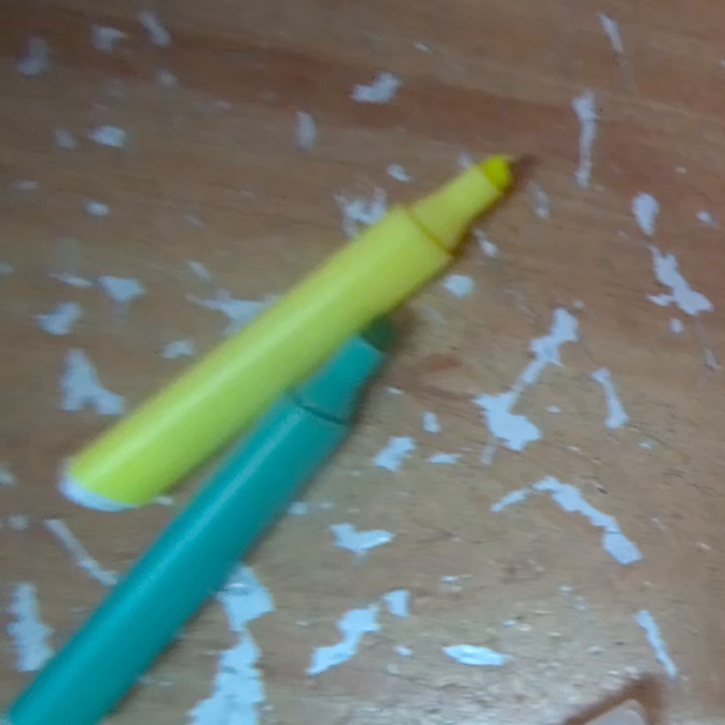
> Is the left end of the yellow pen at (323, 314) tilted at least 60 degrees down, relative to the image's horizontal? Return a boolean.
false
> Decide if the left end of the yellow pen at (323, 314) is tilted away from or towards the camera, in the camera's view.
away from the camera
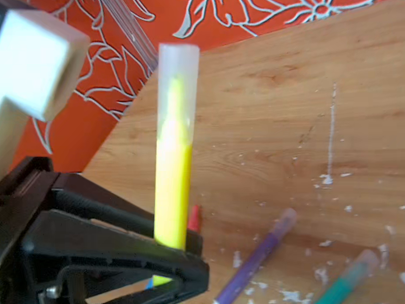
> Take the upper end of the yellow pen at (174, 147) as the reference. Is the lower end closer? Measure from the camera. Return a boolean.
false
